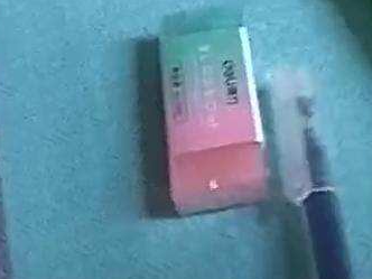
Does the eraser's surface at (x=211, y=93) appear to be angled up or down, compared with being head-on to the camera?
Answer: up
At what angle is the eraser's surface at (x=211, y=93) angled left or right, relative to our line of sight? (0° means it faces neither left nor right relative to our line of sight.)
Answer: left by 12°
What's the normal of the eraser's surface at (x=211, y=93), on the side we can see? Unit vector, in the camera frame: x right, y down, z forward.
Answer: (-0.20, -0.53, -0.82)
